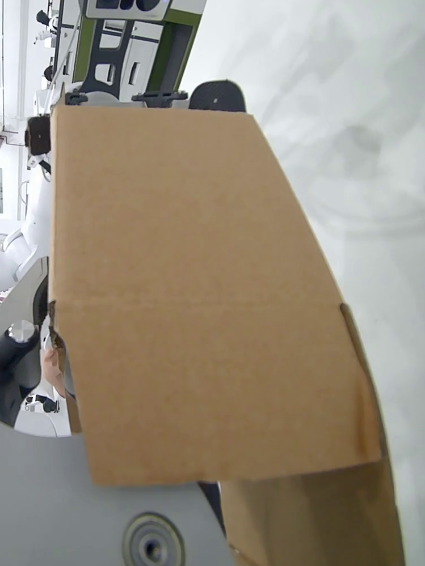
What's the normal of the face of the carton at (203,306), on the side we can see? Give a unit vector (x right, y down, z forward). (0.46, -0.38, -0.80)
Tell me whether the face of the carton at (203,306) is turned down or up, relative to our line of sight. Up
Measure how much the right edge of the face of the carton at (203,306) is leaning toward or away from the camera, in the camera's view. Away by 28 degrees
